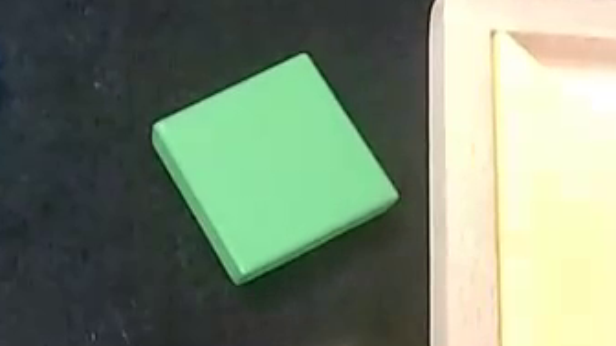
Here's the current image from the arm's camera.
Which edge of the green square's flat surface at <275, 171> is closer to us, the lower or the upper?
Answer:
The lower edge.
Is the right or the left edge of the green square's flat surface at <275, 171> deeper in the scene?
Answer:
The right edge.
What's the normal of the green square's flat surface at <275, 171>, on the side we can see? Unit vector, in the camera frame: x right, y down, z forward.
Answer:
(0.24, -0.35, -0.90)
